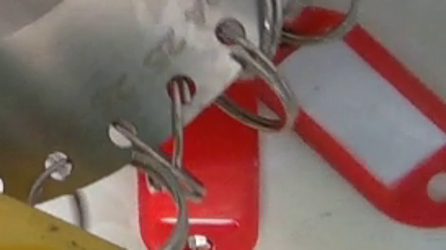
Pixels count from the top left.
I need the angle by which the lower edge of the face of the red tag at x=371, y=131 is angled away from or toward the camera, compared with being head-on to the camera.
17 deg away from the camera
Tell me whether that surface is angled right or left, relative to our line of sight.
right
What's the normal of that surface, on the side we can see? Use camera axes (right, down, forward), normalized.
(0.14, 0.29, -0.95)
